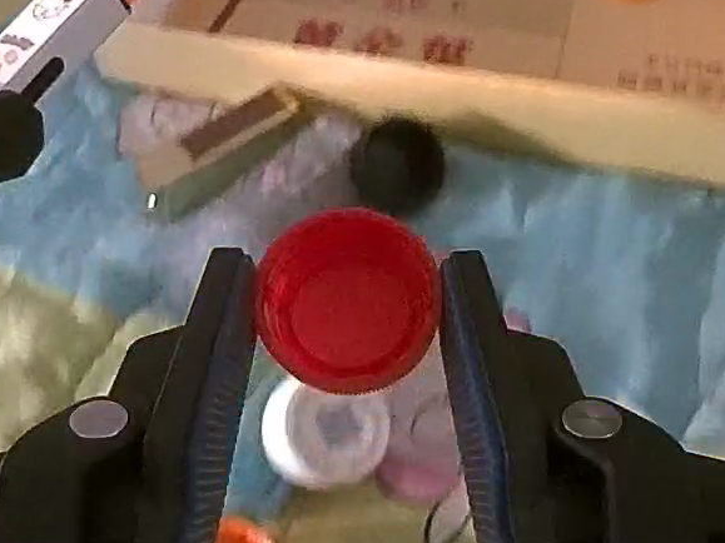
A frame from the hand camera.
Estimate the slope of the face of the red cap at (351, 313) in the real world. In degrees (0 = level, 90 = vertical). 28°
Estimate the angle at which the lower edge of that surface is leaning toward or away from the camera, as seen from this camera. Toward the camera by 5°
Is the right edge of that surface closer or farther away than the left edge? Closer
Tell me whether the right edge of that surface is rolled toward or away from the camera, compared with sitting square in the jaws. Toward the camera
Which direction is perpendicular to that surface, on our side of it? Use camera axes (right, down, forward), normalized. x=-0.17, y=-0.14, z=-0.97
